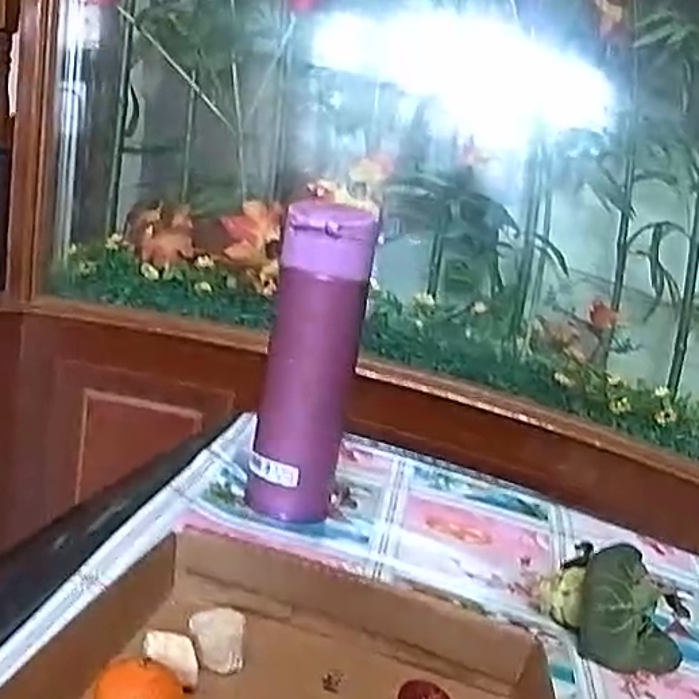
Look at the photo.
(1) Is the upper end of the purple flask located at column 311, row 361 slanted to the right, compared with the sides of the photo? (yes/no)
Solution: yes
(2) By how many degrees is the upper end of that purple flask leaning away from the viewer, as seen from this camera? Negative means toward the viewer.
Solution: -10
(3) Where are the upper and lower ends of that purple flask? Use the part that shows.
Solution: column 336, row 203 and column 278, row 519
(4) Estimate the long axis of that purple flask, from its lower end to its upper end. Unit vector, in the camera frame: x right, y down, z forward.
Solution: [0.22, -0.97, -0.14]
